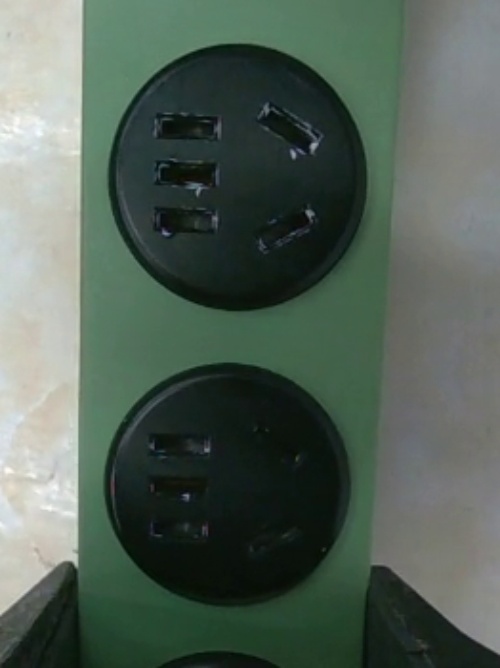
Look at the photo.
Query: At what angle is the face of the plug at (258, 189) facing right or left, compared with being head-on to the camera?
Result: right by 4 degrees
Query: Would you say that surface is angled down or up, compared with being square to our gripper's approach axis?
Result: up
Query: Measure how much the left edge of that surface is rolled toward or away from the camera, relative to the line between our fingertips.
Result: toward the camera by 3 degrees
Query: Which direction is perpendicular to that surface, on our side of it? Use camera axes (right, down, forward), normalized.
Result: [0.05, -0.03, -1.00]
